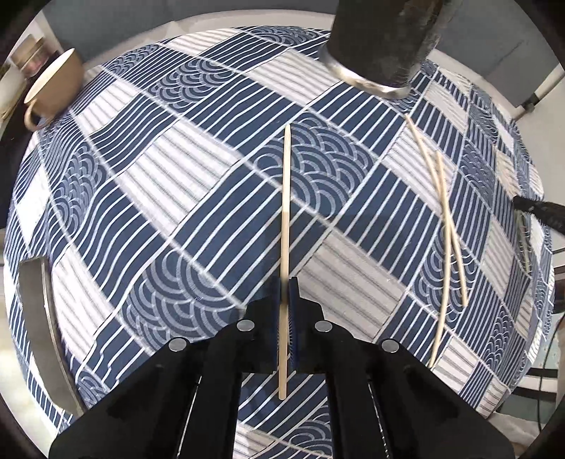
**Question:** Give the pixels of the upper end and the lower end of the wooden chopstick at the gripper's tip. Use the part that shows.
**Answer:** (x=287, y=124) and (x=281, y=399)

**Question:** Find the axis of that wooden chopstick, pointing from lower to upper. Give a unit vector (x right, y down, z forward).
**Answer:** [0.02, -0.97, 0.24]

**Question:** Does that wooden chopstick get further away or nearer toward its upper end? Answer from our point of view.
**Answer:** Further away.

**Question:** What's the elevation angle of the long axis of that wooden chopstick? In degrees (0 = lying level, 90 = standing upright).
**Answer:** 0°.

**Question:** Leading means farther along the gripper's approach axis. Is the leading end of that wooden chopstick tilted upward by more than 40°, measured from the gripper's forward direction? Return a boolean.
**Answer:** True

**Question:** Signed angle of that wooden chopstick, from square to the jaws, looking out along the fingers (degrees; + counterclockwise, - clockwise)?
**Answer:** -1

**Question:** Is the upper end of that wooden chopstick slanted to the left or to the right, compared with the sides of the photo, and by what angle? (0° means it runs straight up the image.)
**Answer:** Right by 1°.

